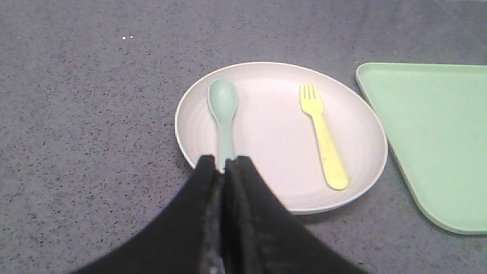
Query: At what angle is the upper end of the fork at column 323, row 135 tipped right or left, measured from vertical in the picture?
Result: Left by 19 deg.
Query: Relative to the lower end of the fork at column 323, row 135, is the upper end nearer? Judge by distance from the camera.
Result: No.
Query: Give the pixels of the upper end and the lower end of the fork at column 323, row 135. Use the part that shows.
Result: column 305, row 83 and column 342, row 189
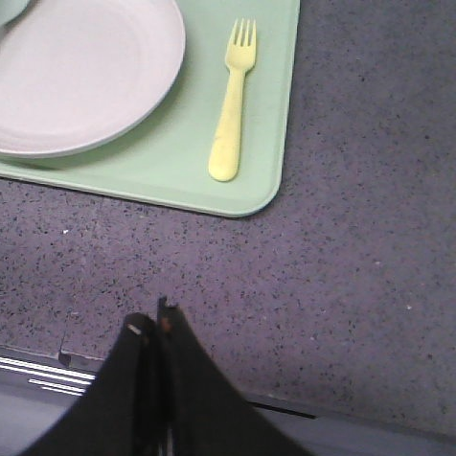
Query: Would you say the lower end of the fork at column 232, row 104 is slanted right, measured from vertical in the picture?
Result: No.
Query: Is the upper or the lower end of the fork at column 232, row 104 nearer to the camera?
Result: The lower end.
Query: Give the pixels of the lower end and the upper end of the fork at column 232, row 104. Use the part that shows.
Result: column 220, row 181 and column 245, row 19
